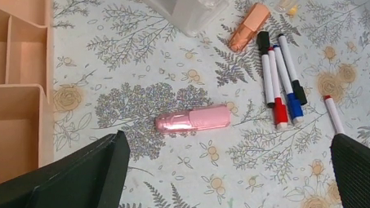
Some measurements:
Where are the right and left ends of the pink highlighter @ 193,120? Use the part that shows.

230,115 and 156,125

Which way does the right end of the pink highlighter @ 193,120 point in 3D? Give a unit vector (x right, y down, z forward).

x=0.97, y=-0.10, z=0.21

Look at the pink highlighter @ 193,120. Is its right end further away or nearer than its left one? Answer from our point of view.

Further away.

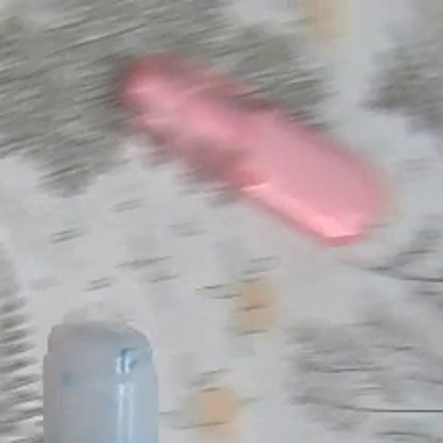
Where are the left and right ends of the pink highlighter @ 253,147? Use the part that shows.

126,73 and 378,221

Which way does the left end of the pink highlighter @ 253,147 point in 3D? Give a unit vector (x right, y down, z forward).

x=-0.82, y=-0.44, z=-0.36

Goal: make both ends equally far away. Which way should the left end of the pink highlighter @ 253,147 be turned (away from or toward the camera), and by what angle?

Turn it 21 degrees away from the camera.

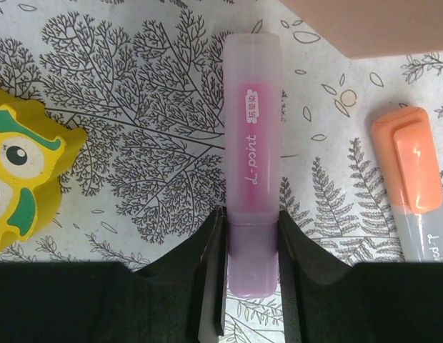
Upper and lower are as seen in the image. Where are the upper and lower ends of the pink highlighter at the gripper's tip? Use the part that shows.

252,34 and 252,297

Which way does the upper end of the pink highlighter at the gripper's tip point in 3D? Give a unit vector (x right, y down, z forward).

x=-0.03, y=-0.97, z=-0.26

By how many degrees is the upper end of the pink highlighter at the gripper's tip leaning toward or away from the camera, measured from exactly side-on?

17 degrees toward.

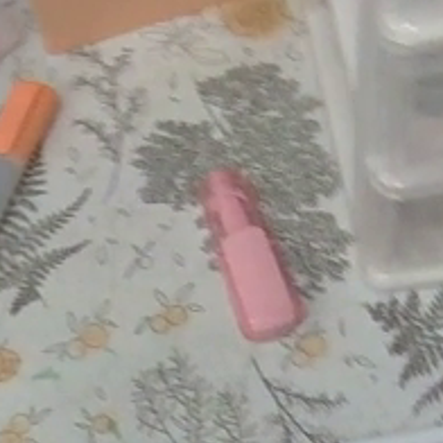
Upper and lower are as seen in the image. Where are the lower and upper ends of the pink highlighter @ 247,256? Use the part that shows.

277,339 and 216,170

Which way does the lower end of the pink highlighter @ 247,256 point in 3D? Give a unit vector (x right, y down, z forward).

x=0.28, y=0.73, z=-0.62

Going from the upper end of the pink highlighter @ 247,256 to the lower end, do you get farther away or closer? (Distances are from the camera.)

Closer.

